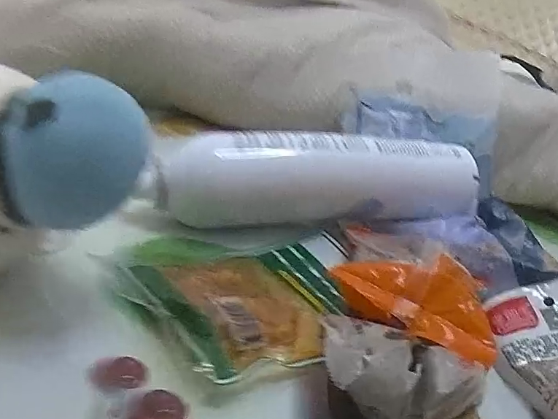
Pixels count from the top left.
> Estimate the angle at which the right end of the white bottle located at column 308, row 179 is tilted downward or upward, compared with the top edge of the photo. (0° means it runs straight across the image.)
Up by 1 degree.
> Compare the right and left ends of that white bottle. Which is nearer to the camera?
Left.
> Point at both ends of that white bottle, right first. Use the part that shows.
column 478, row 185 and column 139, row 189
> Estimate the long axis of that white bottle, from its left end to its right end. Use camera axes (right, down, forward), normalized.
x=0.95, y=-0.03, z=0.32
